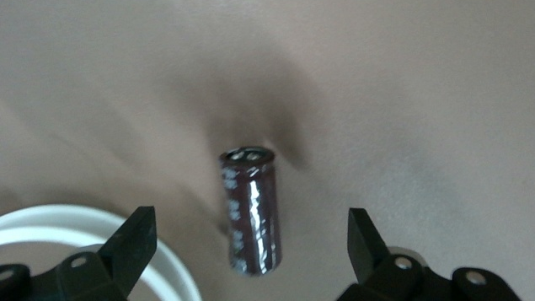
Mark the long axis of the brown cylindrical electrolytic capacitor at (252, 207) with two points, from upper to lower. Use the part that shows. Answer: (247, 146) and (257, 275)
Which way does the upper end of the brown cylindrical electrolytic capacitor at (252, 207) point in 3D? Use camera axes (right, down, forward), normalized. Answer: (-0.07, -0.95, -0.30)
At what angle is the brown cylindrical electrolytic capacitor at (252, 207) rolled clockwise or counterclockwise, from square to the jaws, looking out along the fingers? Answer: CCW by 3°
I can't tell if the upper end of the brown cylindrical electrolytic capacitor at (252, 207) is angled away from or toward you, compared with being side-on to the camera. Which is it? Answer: Toward
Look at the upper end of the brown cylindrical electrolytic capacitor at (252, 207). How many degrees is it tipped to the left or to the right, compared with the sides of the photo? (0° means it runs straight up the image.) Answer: Left by 5°
